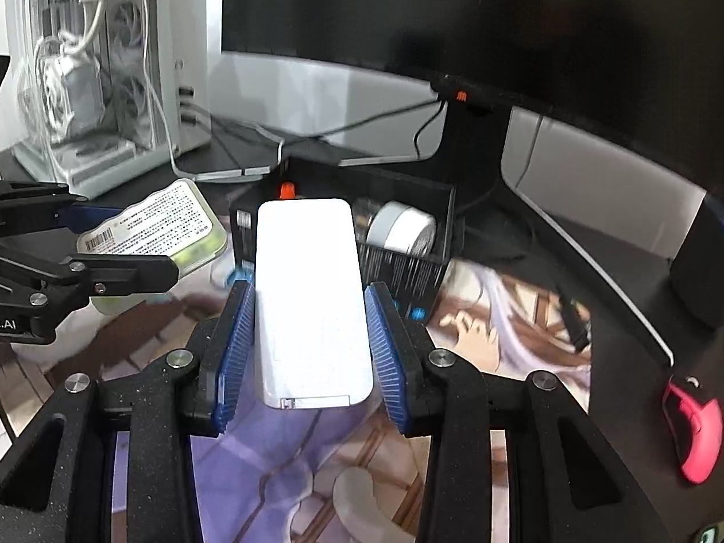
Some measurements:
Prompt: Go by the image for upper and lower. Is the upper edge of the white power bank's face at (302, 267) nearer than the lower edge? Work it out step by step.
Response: Normal (right, down, forward): (0.08, -0.49, -0.87)
Result: No

